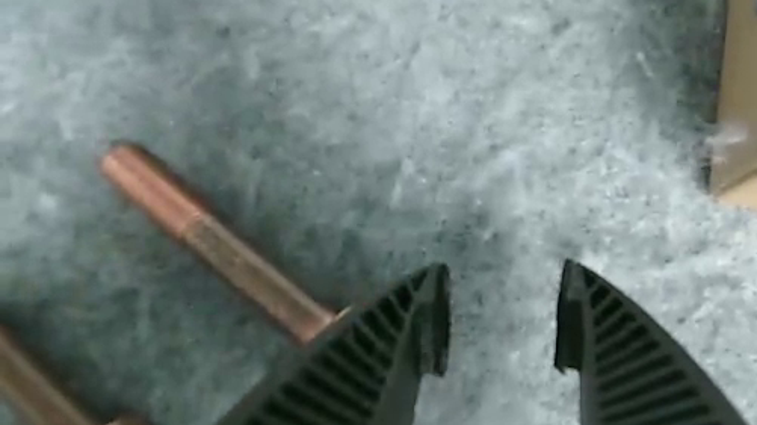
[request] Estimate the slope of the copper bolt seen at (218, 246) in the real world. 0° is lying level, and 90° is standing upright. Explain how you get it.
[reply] Ends: right (318, 336); left (109, 149)
Axis, left to right (right, down, forward): [0.73, 0.61, -0.29]
Up: [-0.15, -0.19, -0.97]
Result: 3 degrees
